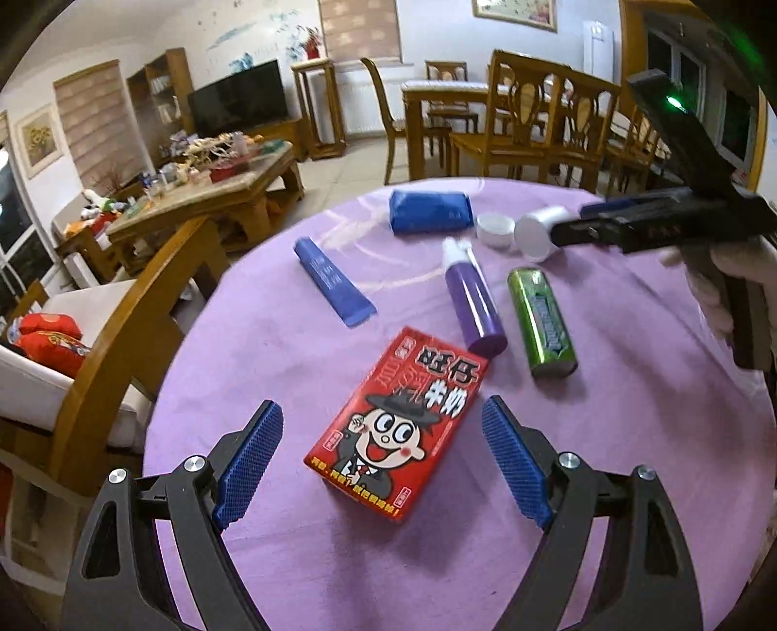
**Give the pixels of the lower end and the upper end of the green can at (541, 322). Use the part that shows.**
(557, 380) and (520, 266)

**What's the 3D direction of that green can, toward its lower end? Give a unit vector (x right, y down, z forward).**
x=-0.06, y=0.75, z=-0.66

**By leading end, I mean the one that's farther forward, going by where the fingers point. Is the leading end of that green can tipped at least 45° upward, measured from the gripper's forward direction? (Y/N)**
N

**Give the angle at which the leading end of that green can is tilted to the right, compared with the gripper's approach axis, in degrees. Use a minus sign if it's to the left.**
5

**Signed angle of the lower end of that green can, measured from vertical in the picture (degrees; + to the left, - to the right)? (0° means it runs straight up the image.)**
-18

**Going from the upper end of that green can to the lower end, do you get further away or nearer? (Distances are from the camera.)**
nearer

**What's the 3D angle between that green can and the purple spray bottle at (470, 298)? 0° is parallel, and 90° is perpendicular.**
6°

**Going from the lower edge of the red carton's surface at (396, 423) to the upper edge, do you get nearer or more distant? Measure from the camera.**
more distant

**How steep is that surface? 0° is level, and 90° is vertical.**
3°

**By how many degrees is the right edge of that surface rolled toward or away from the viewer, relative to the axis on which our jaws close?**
toward the viewer by 5°

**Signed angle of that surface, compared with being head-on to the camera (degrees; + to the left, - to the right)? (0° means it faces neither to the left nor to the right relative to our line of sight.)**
2

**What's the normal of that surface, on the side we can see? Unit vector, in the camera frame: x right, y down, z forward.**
x=-0.05, y=-0.68, z=-0.73

